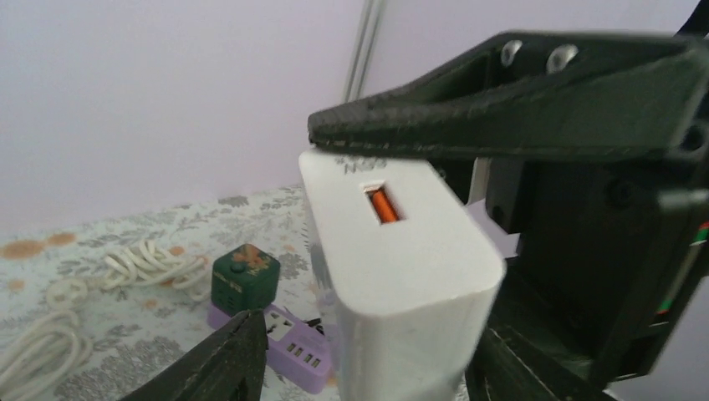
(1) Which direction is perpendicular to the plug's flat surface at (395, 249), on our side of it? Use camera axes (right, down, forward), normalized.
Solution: x=-0.07, y=-0.76, z=-0.64
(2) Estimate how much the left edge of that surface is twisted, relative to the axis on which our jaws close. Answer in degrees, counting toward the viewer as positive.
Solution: -2
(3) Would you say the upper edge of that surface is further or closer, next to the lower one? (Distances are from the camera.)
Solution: further
